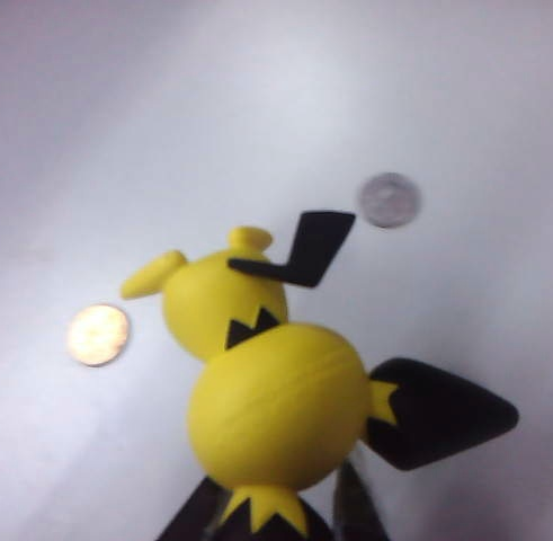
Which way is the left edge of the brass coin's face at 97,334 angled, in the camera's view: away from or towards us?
Away

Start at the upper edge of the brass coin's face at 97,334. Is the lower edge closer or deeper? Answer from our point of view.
Closer

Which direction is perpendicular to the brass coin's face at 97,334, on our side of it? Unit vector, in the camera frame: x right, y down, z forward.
[-0.32, -0.34, -0.88]

